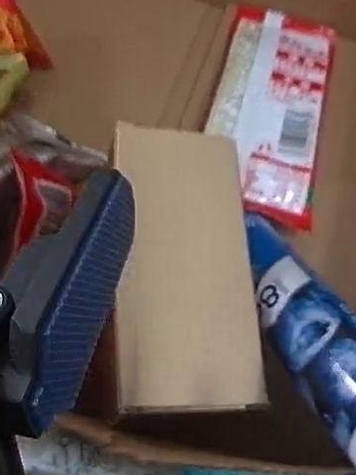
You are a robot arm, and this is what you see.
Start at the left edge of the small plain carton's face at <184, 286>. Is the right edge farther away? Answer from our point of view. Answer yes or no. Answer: Yes
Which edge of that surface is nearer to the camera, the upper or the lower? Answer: The lower edge
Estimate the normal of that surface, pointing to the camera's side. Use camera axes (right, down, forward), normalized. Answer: (0.19, -0.41, -0.89)
